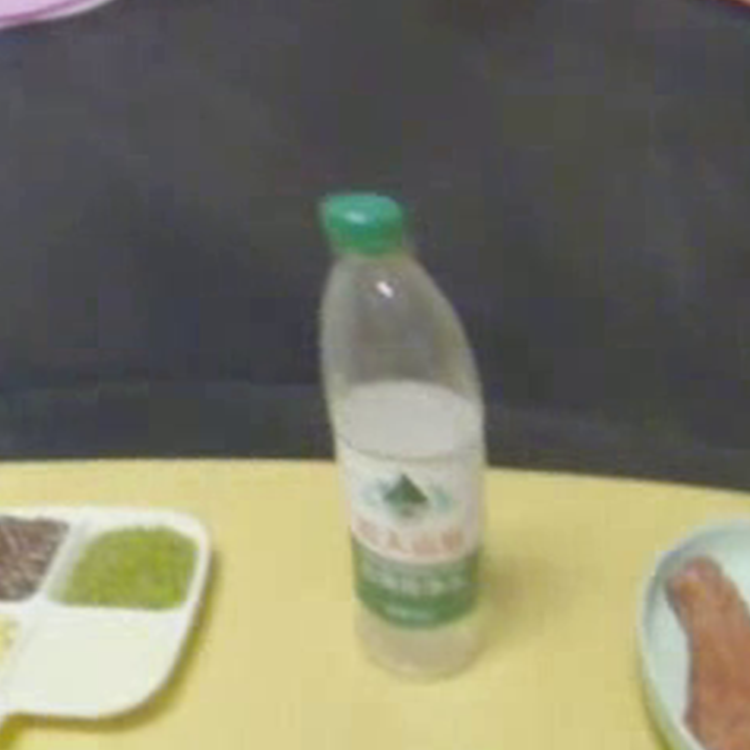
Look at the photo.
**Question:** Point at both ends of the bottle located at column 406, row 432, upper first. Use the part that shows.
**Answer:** column 362, row 194 and column 411, row 675

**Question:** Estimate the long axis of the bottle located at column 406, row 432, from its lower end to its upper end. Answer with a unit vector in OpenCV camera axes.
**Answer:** x=-0.06, y=-0.93, z=-0.36

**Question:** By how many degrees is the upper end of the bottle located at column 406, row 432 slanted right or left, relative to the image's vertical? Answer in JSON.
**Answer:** {"direction": "left", "degrees": 6}

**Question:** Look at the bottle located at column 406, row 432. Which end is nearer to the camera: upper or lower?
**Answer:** upper

